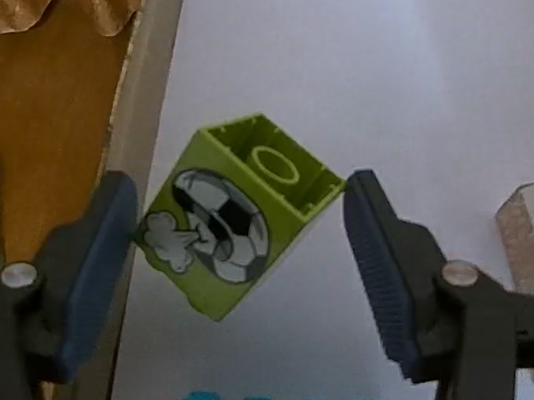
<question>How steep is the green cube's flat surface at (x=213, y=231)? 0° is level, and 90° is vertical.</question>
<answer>39°.</answer>
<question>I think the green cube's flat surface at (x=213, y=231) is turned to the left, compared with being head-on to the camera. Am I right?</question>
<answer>Yep.</answer>
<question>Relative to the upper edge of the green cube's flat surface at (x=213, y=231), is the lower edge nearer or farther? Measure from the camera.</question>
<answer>Farther.</answer>
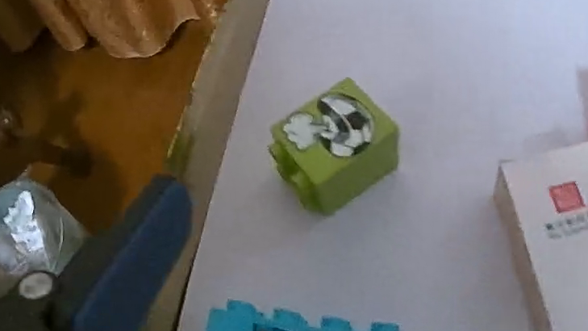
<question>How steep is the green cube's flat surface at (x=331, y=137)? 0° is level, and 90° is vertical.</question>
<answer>0°.</answer>
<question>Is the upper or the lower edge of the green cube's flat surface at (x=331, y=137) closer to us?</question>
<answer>Lower.</answer>
